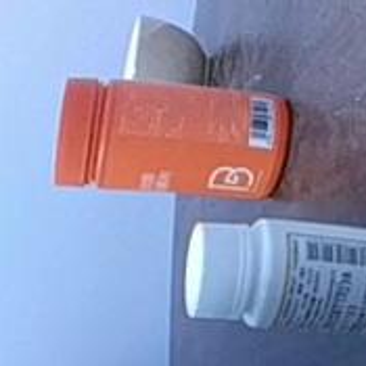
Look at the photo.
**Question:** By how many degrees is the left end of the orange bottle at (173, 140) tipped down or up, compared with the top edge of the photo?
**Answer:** up by 7°

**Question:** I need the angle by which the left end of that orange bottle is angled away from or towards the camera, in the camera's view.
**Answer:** towards by 6°

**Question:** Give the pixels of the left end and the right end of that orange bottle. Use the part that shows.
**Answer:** (59, 129) and (286, 157)

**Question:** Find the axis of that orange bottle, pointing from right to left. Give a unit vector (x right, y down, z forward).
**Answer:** x=-0.98, y=-0.14, z=-0.12

